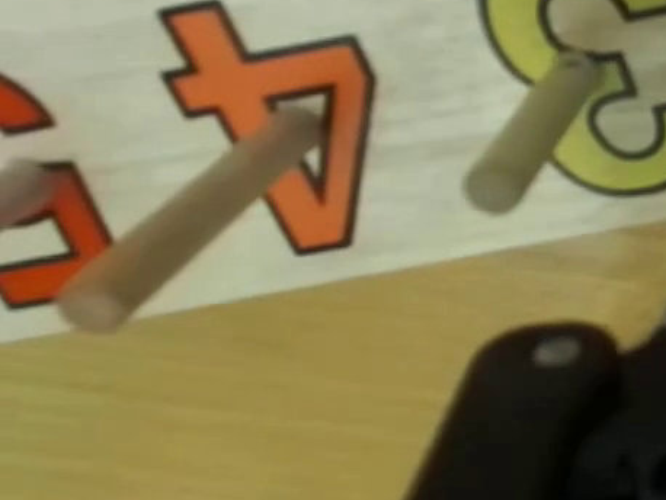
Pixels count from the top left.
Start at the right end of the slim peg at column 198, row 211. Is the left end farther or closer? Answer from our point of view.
closer
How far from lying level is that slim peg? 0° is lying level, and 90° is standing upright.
89°
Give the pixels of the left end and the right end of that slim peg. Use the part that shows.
column 73, row 326 and column 310, row 110
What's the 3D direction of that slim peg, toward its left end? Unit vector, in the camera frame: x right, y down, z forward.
x=-0.41, y=0.56, z=-0.72
